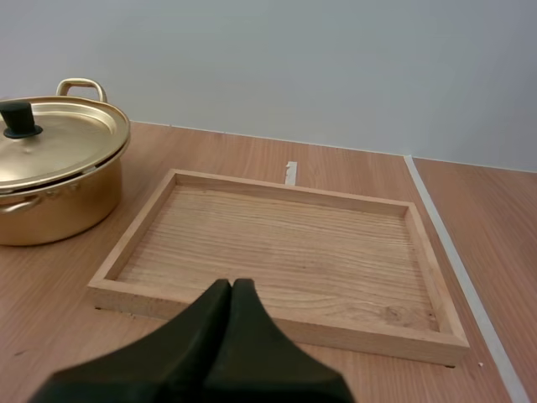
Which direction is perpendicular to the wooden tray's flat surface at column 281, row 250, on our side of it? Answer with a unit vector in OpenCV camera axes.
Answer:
[0.08, -0.79, -0.61]
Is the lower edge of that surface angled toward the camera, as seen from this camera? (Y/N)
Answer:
Y
